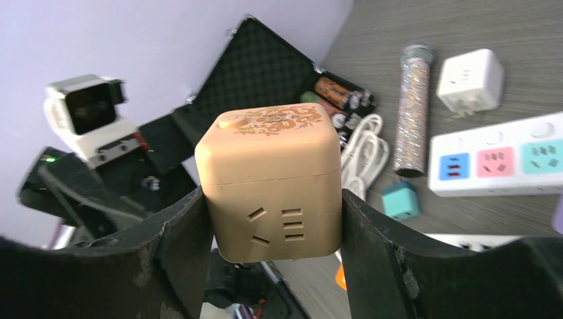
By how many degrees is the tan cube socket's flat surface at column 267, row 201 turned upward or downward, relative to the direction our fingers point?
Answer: upward by 28°
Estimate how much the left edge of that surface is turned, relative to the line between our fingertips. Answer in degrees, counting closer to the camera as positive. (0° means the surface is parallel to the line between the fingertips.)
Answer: -1
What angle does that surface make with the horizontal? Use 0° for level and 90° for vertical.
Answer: 70°
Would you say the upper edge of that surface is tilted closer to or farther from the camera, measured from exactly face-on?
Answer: closer to the camera
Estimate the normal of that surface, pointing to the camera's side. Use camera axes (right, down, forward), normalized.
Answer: [-0.02, 0.38, -0.93]
